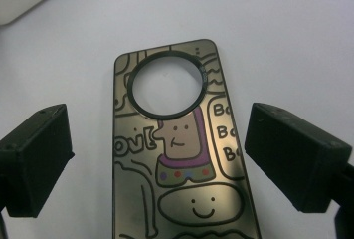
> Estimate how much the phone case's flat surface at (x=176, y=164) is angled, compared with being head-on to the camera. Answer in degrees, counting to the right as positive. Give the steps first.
Normal (right, down, forward): [-0.06, -0.39, -0.92]
Result: -4
